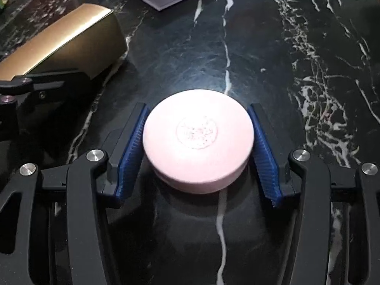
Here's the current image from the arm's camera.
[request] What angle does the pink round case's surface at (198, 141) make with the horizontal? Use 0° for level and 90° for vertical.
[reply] 4°
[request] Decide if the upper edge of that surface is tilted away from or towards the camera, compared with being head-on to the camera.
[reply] away from the camera
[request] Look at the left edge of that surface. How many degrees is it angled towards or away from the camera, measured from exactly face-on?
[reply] 4° away from the camera
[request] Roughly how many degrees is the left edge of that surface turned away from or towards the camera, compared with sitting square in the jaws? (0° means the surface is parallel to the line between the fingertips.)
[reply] 4° away from the camera
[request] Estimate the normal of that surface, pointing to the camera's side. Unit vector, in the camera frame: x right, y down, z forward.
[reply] [-0.09, -0.43, -0.90]
